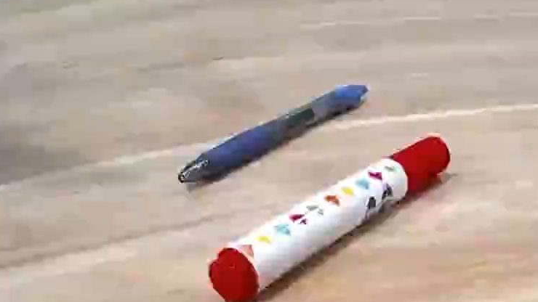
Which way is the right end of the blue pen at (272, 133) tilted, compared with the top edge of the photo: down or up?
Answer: Up
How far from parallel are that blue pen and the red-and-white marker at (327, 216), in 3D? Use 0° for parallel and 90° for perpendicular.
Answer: 4°
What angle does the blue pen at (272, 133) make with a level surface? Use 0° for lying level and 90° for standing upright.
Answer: 0°
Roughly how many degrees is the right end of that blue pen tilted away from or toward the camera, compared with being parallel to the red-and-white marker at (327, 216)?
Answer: 3° away
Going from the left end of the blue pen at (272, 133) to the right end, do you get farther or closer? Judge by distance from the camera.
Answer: Farther
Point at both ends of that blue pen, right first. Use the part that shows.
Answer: (366, 87) and (180, 182)
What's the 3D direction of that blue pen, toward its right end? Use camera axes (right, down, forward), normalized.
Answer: (0.60, -0.32, 0.73)
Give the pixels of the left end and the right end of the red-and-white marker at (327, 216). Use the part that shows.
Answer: (213, 286) and (446, 147)
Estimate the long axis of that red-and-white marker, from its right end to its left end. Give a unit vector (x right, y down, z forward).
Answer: (-0.65, 0.30, -0.70)
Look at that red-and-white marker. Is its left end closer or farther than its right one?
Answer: Closer
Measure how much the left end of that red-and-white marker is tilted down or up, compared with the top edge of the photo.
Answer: 31° down
